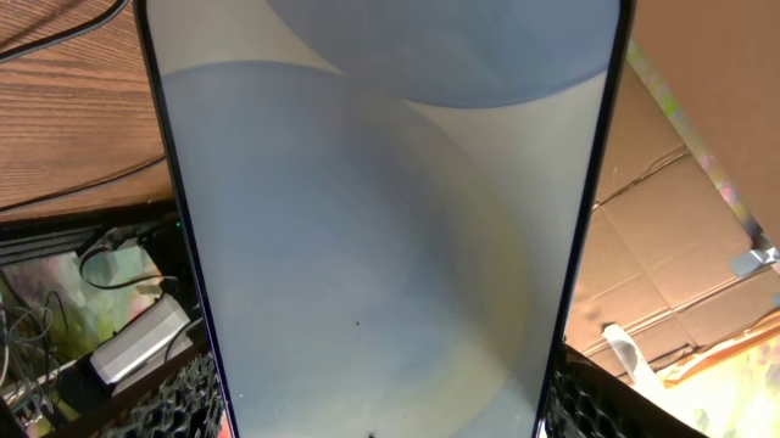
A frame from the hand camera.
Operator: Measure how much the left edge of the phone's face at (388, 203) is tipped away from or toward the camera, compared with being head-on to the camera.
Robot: 4° away from the camera.
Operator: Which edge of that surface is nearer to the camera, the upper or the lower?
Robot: The upper edge.
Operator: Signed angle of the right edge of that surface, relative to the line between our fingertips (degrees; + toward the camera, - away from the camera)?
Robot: 3
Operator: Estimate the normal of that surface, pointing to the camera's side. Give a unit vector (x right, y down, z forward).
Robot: [-0.06, 0.37, -0.93]
